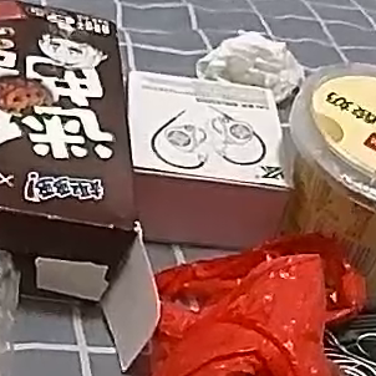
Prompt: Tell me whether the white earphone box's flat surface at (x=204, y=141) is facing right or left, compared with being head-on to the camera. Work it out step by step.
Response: Normal (right, down, forward): (0.20, -0.73, -0.66)
Result: Right.

